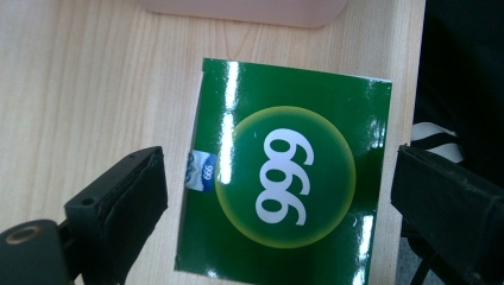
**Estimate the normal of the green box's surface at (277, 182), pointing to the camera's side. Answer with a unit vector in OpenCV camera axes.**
(-0.05, -0.05, -1.00)

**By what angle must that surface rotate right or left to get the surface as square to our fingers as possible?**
Turn it 3° right

